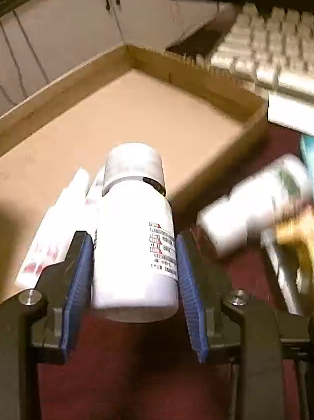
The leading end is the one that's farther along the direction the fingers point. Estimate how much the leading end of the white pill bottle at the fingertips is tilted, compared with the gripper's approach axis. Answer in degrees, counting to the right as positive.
0
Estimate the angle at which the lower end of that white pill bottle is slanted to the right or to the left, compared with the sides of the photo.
0 deg
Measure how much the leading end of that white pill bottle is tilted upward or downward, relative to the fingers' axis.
25 deg upward
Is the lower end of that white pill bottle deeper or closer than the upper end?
Closer
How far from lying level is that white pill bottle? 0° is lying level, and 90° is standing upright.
7 deg
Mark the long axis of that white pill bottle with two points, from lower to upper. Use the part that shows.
<134, 322> and <133, 142>
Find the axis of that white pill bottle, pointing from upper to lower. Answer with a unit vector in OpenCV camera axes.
x=0.06, y=0.76, z=-0.65
